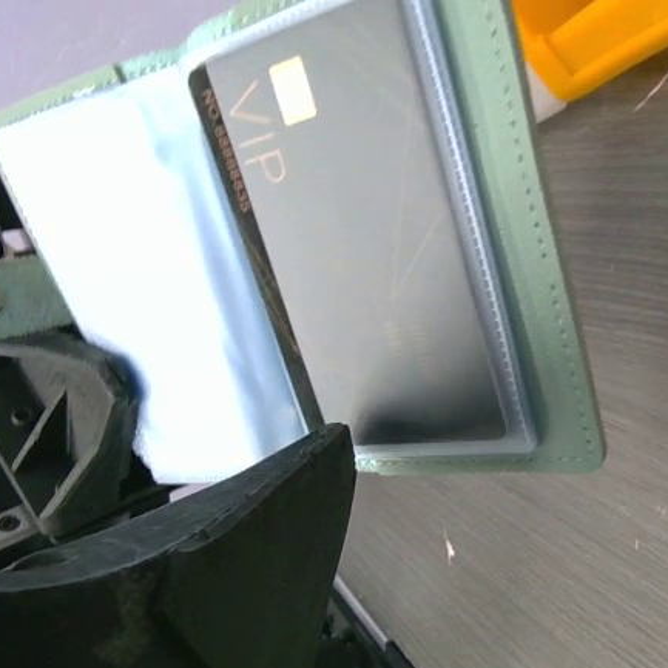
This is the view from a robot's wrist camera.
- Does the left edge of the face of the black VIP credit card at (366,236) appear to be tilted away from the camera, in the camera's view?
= yes
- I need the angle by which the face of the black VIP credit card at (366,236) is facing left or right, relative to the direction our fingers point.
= 28° left
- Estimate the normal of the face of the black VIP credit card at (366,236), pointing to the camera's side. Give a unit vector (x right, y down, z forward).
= [-0.65, 0.29, -0.70]
